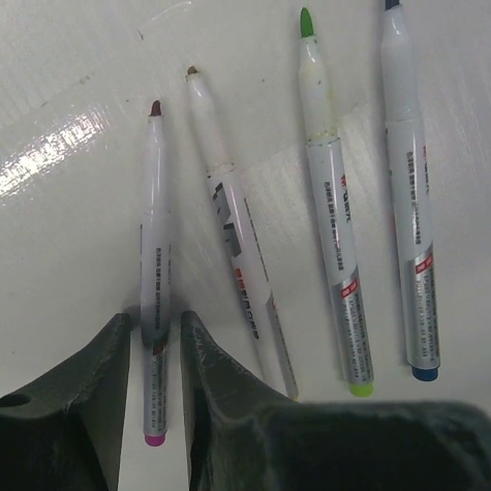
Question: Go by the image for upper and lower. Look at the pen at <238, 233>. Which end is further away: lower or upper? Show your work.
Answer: Ends: lower <286, 400>; upper <190, 67>
Axis, upper to lower (right, down, forward): [0.25, 0.89, 0.37]
Result: The lower end

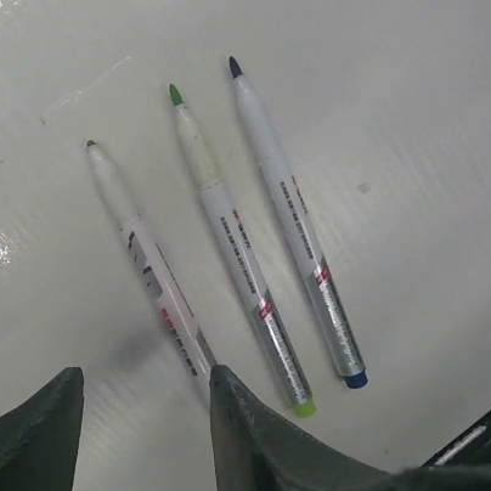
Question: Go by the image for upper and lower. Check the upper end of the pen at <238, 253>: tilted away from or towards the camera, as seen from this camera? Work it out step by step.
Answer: Ends: upper <168, 86>; lower <305, 417>
Axis, lower to upper (right, down, forward): [-0.37, -0.90, -0.21]
Result: Towards the camera

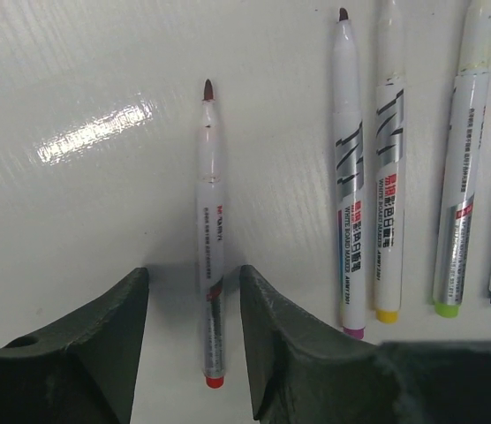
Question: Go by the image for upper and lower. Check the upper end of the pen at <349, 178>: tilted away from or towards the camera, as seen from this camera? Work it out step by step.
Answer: Ends: upper <342, 8>; lower <353, 338>
Axis, lower to upper (right, down, forward): [-0.12, -0.95, -0.30]
Result: Towards the camera

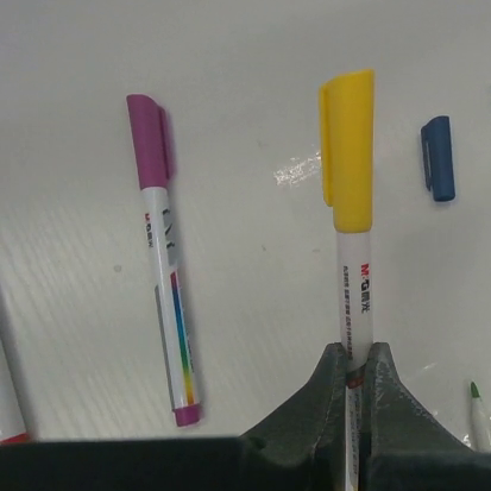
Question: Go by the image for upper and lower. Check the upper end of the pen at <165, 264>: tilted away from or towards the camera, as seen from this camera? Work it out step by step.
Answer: Ends: upper <145, 95>; lower <186, 425>
Axis, lower to upper (right, down, forward): [-0.13, -0.97, 0.23]
Result: Away from the camera

